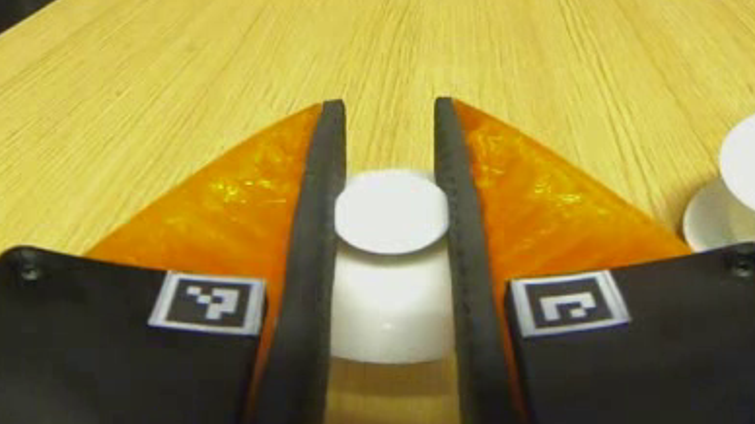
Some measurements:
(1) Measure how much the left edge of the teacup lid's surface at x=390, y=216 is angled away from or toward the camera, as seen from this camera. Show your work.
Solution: Normal (right, down, forward): [-0.03, -0.64, -0.77]
Result: away from the camera by 1 degree
